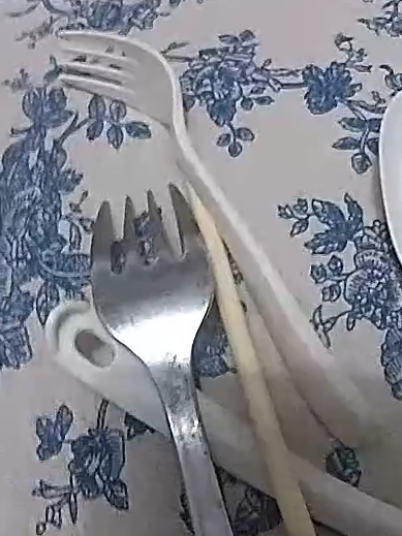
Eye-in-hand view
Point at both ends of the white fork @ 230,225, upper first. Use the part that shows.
100,6 and 361,449

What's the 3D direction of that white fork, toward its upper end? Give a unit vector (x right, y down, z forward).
(-0.40, -0.74, 0.54)

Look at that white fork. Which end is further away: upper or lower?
the upper end

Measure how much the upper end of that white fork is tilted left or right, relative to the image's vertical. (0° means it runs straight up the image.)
30 degrees left

